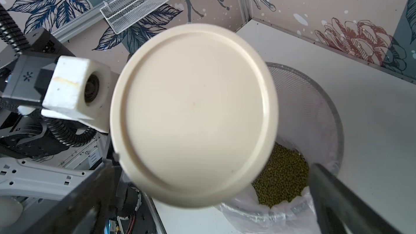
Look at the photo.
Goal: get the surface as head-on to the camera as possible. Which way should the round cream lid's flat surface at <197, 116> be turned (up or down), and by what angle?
turn it 2 deg up

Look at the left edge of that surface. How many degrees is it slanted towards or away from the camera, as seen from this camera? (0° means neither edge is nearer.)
6 deg away

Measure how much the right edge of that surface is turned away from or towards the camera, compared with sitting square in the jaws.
3 deg towards

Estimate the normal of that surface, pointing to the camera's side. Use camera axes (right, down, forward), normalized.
x=-0.06, y=0.03, z=-1.00

